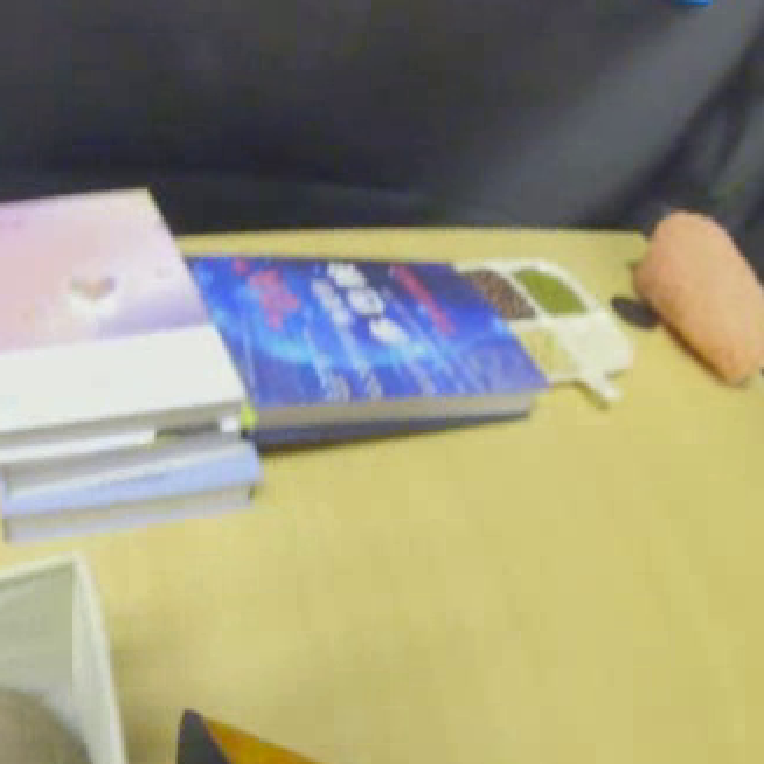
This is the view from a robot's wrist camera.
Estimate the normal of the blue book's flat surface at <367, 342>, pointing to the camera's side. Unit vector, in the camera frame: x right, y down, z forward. [0.36, -0.72, -0.59]
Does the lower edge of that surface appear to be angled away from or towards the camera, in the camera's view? Towards
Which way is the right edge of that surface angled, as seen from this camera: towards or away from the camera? Away
